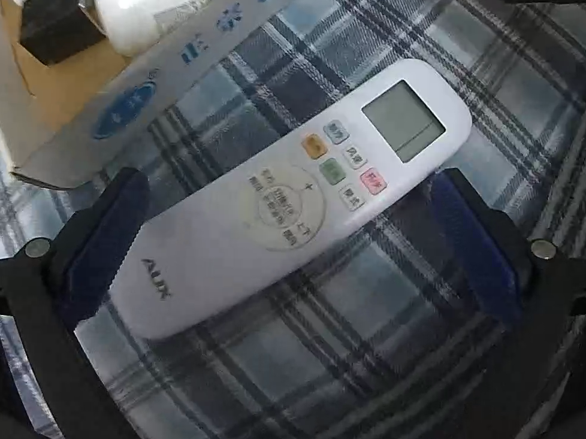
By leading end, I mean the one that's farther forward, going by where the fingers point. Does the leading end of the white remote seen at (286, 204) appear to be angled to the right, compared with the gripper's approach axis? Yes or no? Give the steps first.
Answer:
Ends: right (444, 79); left (116, 308)
Axis, left to right (right, down, forward): (0.81, -0.59, -0.03)
Fingers: (-0.02, -0.63, 0.78)
Result: yes
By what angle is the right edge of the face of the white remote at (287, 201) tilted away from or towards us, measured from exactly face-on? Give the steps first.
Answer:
Normal (right, down, forward): (-0.08, -0.06, -0.99)
Result: 6° towards us
